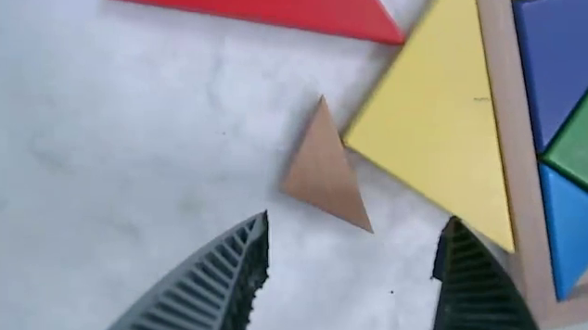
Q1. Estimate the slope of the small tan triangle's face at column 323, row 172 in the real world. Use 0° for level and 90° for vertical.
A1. 2 degrees

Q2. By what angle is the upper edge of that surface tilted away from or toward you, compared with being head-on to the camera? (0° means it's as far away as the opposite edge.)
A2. toward by 8 degrees

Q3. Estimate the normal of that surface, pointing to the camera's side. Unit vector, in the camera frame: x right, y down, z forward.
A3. [0.01, 0.12, -0.99]

